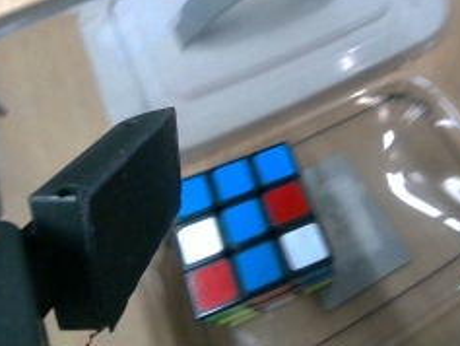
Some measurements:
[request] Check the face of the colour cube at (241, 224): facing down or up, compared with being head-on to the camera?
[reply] up
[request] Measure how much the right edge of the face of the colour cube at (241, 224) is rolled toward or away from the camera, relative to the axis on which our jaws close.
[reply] 3° toward the camera
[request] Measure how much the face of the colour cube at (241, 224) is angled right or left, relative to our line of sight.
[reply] 11° left
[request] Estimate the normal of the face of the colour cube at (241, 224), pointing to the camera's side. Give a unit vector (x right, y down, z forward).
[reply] (-0.20, -0.38, -0.90)
